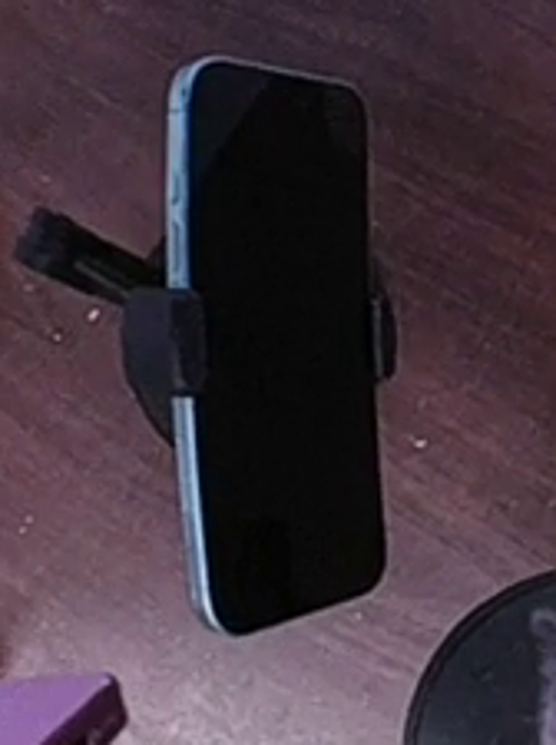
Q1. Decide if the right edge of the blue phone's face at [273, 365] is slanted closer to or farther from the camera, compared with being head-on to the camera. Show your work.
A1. Normal (right, down, forward): [0.68, 0.03, -0.73]
Result: farther

